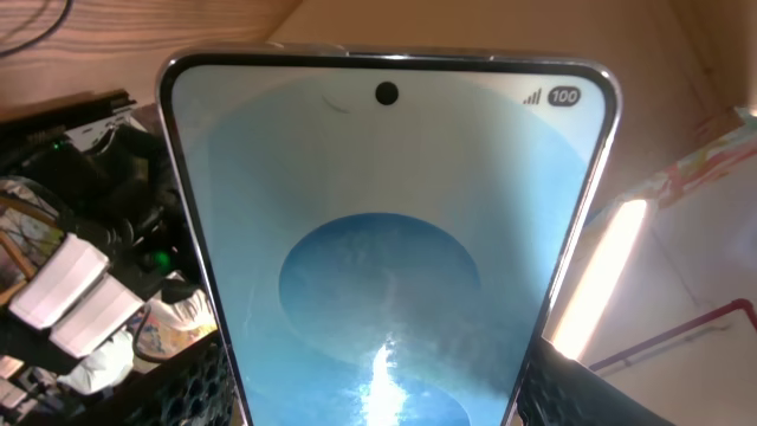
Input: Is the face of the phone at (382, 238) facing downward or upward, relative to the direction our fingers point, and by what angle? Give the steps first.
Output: Normal (right, down, forward): x=-0.03, y=0.47, z=-0.88
Fingers: x=0.01, y=-0.44, z=0.90
Result: downward by 2 deg
